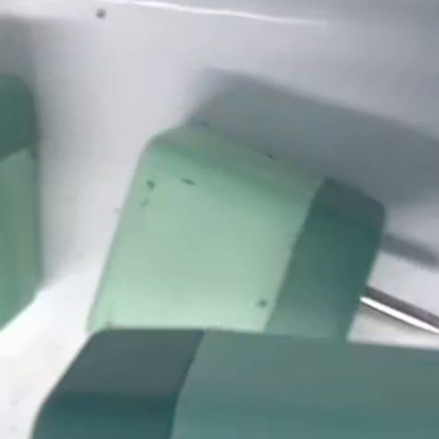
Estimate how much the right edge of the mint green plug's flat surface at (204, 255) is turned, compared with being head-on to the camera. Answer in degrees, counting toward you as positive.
15
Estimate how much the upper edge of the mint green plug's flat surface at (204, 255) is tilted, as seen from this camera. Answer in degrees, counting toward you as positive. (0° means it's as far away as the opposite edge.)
8
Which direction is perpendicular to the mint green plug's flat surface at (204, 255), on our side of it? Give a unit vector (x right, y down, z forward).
(-0.23, 0.11, -0.97)
